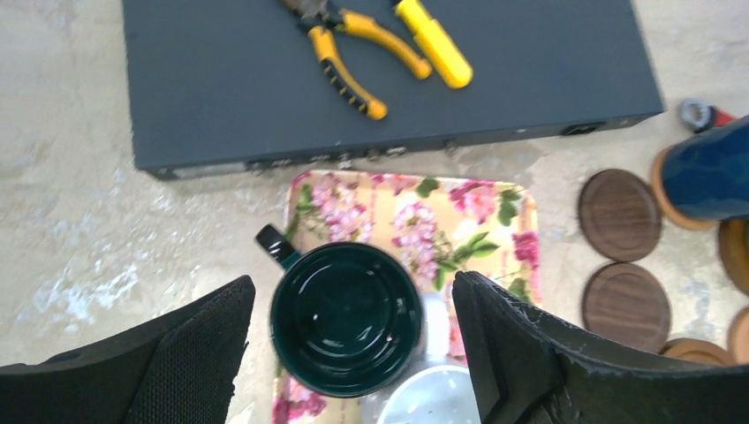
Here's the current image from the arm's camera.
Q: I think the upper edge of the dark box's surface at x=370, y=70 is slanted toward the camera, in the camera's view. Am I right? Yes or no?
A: No.
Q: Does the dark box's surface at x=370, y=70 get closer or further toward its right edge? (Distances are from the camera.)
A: Further.
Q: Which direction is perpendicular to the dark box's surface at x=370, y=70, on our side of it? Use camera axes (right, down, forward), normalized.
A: x=0.15, y=-0.18, z=-0.97
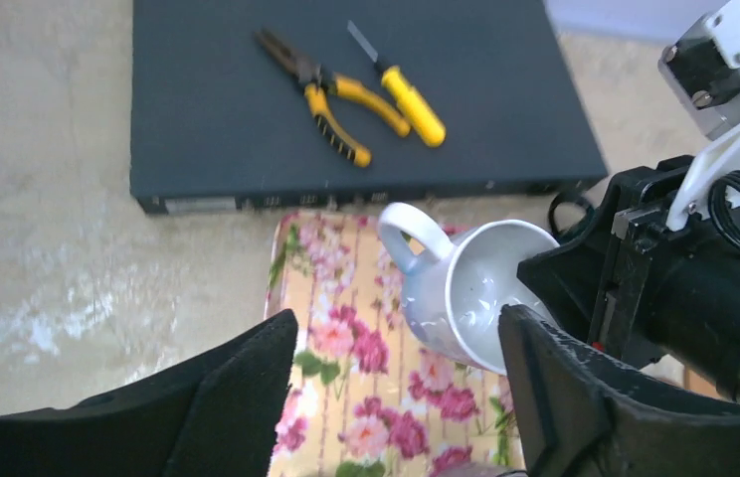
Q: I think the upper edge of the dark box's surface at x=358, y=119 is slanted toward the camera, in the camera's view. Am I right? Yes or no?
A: No.
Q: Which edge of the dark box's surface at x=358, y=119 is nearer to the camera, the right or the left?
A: Left.
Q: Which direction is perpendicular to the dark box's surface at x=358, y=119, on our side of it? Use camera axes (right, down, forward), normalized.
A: x=0.18, y=-0.36, z=-0.92
